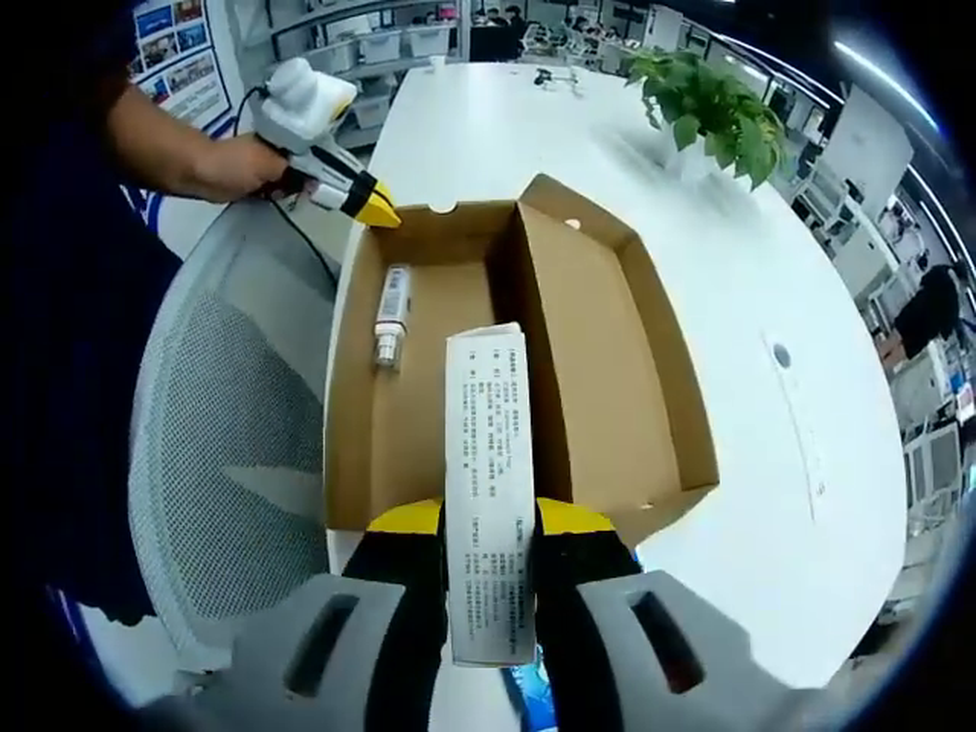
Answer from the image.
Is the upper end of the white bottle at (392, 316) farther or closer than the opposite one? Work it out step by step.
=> Ends: upper (400, 265); lower (386, 367)
Axis, lower to upper (right, down, forward): (-0.02, -0.92, 0.39)
Result: farther
